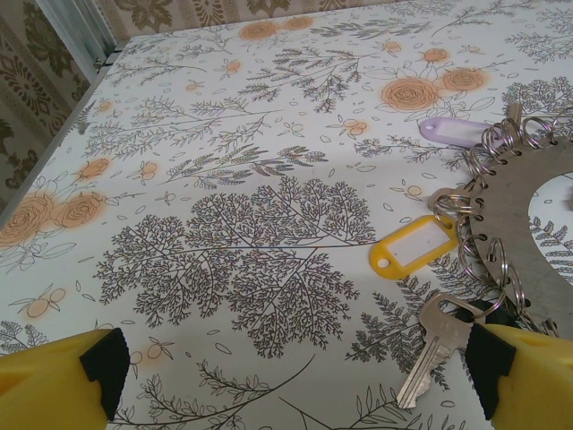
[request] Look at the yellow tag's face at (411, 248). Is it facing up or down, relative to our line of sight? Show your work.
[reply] Normal (right, down, forward): [-0.16, -0.60, -0.78]
Result: Up
